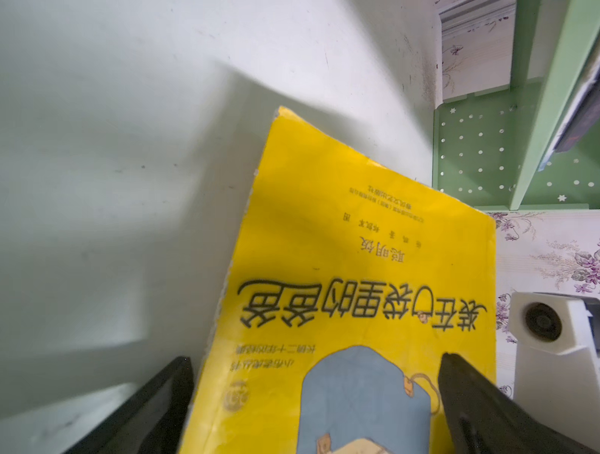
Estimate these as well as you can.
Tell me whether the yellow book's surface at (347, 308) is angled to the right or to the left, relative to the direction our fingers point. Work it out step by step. Normal (right, down, forward): (0.41, -0.15, -0.90)
Fingers: (0.05, -0.46, 0.89)
Result: right
